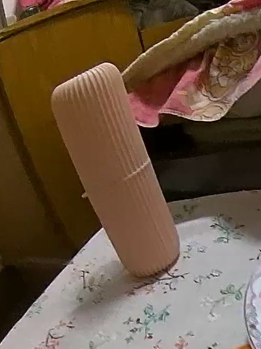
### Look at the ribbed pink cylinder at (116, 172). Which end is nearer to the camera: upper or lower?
Upper.

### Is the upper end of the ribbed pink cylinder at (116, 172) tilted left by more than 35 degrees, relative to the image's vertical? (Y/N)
N

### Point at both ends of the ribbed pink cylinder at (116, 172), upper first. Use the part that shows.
(78, 74) and (162, 270)

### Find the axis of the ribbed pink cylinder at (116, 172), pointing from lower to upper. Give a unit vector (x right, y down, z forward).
x=-0.42, y=-0.87, z=-0.25

